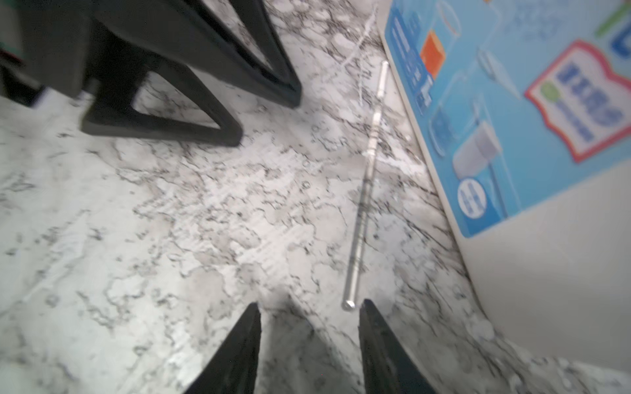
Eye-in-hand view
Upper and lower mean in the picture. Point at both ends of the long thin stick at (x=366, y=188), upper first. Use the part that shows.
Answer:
(x=385, y=60) and (x=348, y=311)
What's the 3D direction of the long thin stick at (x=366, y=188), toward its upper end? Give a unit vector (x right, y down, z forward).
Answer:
[0.24, -0.86, 0.46]
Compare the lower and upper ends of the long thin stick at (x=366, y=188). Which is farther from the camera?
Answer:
upper
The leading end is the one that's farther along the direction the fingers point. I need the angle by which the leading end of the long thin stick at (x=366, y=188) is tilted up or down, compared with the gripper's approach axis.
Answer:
up by 34 degrees
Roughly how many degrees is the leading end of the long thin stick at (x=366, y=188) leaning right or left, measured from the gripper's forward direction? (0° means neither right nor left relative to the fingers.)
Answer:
right by 19 degrees
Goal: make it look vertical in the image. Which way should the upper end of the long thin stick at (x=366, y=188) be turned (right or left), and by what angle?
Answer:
turn it left by 8 degrees
